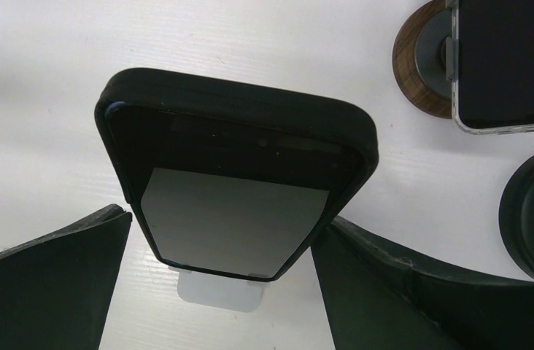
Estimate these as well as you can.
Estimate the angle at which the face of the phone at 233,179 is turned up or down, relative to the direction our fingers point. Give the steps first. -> Normal (right, down, forward): (-0.08, 0.84, -0.54)
Fingers: (-0.09, -0.77, 0.63)
Result: 8° down
